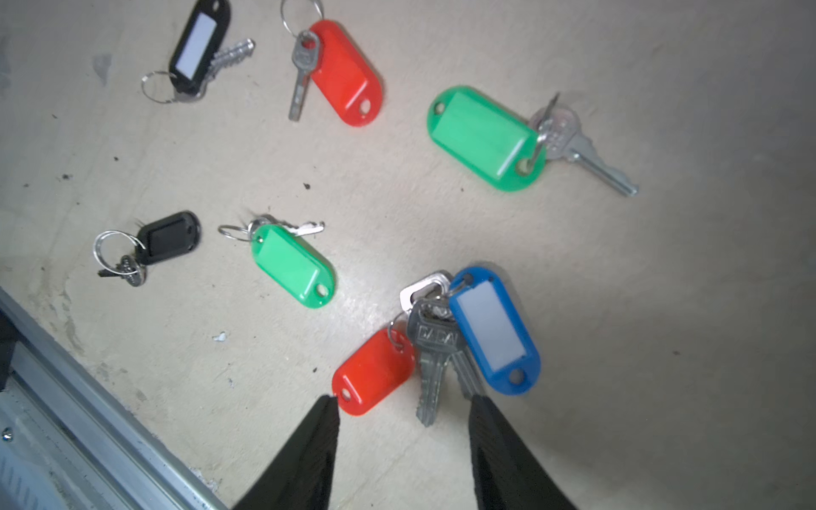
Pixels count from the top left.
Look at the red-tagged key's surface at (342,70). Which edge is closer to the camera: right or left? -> right
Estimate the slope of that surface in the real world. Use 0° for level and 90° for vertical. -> 3°
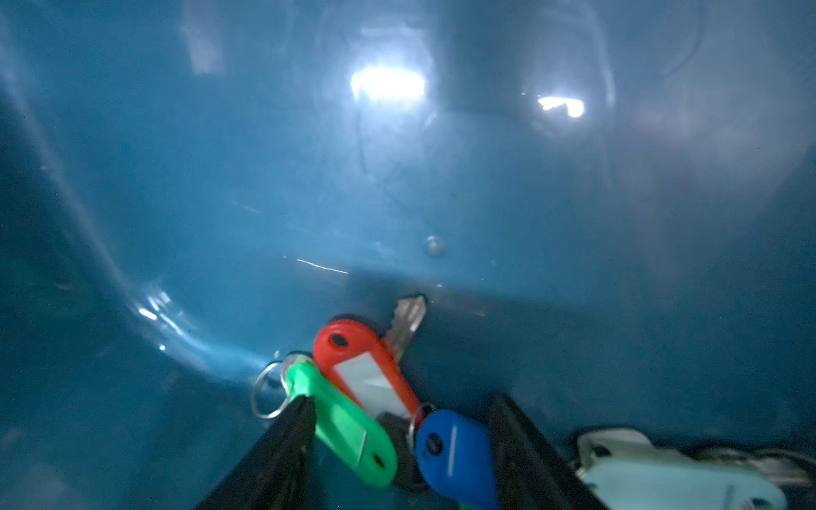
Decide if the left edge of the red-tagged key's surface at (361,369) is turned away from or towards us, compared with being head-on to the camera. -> away
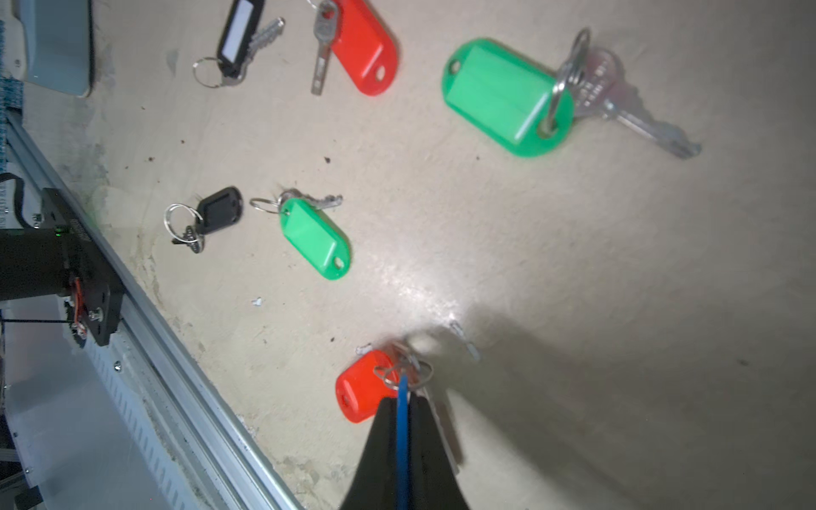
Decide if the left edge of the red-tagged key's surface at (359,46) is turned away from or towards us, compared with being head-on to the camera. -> away
